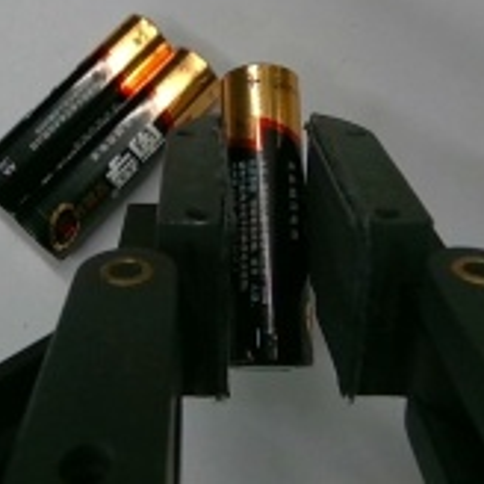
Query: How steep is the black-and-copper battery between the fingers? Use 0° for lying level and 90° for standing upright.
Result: 7 deg
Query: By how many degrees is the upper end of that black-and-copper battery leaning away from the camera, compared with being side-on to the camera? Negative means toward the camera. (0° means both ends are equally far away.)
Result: 12
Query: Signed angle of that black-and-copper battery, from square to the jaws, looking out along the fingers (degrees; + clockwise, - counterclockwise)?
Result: -2
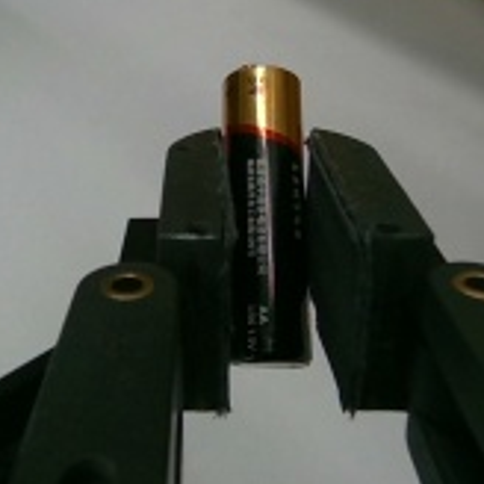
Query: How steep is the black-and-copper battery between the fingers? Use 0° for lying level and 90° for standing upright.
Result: 11 deg
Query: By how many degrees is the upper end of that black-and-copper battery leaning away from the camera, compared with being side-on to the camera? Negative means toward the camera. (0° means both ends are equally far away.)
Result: 22
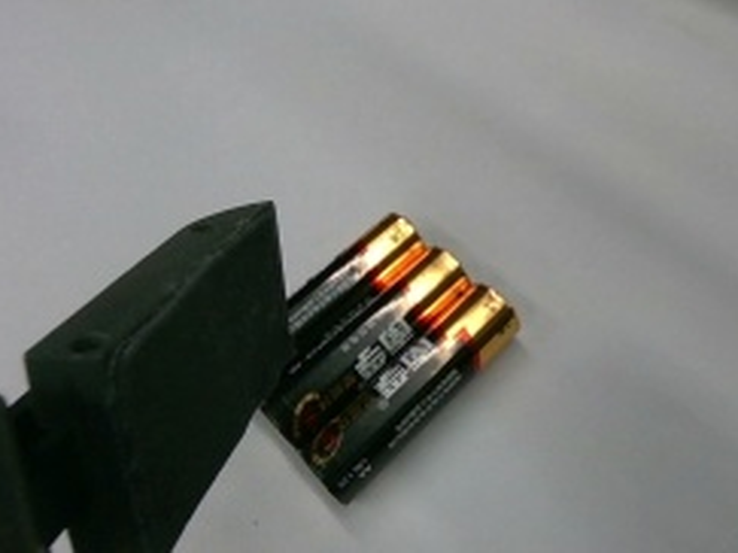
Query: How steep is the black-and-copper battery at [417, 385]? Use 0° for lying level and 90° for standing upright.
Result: 2 deg
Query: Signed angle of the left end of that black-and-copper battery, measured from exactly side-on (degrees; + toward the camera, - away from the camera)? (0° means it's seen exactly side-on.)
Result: 4
